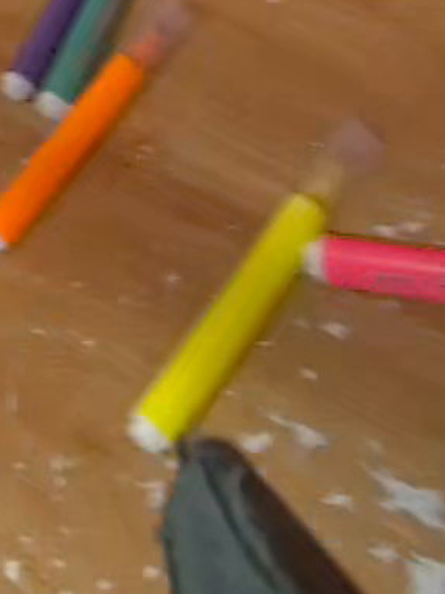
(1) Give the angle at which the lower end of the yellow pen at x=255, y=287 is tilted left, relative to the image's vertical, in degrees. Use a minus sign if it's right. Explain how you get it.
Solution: Ends: lower x=145, y=451; upper x=364, y=124
Result: 34
